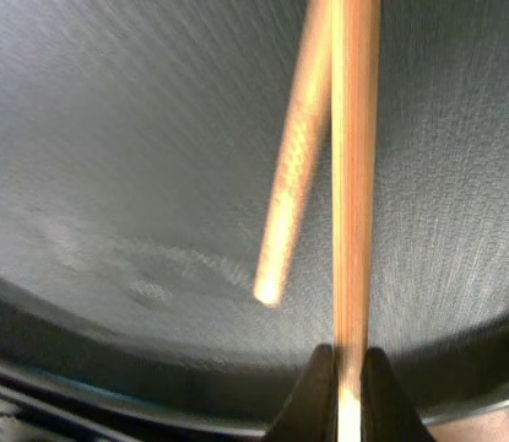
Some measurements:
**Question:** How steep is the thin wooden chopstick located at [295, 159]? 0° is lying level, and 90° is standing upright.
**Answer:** 1 deg

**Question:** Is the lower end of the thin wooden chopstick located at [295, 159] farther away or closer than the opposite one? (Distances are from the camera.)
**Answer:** farther away

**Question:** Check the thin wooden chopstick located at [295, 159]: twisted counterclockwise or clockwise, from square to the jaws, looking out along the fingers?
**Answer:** clockwise

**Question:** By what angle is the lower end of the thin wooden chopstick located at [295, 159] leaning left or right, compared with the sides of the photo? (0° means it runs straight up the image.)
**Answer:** 12 deg left

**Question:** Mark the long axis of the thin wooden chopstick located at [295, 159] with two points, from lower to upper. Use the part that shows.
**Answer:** [265, 305] and [328, 0]

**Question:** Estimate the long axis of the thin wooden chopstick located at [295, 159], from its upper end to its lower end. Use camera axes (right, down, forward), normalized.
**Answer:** [-0.12, 0.79, 0.60]

